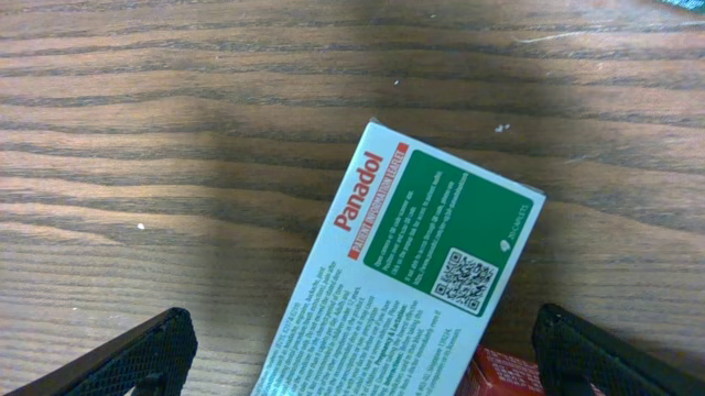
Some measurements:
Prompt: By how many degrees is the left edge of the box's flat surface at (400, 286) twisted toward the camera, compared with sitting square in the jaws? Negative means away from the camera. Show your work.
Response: Normal (right, down, forward): [-0.11, -0.05, -0.99]
Line between the fingertips: [1.00, 0.01, -0.01]
Result: -6

